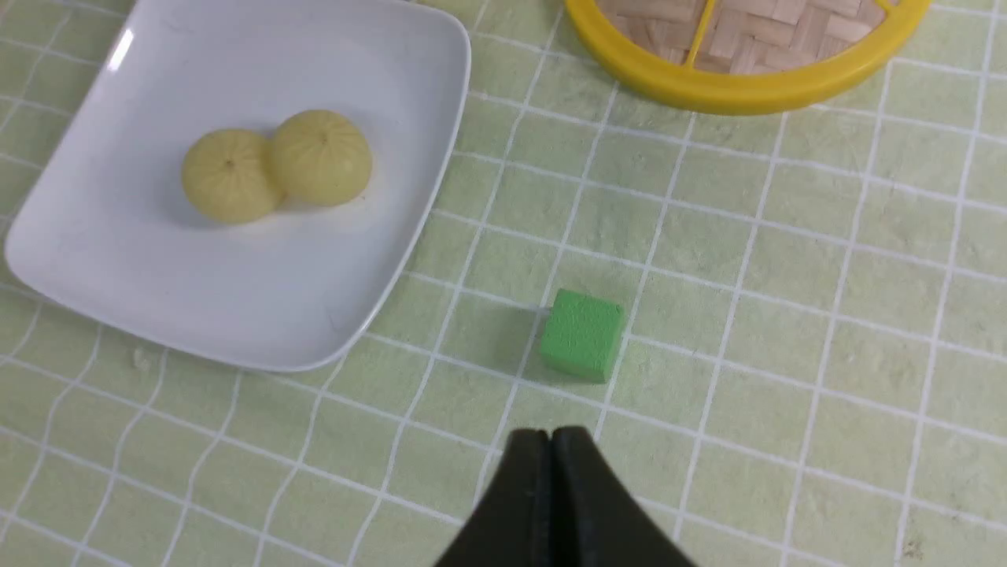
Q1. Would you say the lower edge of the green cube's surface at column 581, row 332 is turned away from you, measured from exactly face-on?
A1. no

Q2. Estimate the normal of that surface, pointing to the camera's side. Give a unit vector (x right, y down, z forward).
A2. x=-0.16, y=-0.32, z=-0.93

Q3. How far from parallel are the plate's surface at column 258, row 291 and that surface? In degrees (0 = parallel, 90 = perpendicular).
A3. 0 deg

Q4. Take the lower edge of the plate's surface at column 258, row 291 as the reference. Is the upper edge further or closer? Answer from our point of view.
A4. further

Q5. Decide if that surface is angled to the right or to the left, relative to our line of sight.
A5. left

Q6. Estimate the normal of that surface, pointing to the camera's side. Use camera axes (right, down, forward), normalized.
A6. x=-0.17, y=-0.32, z=-0.93

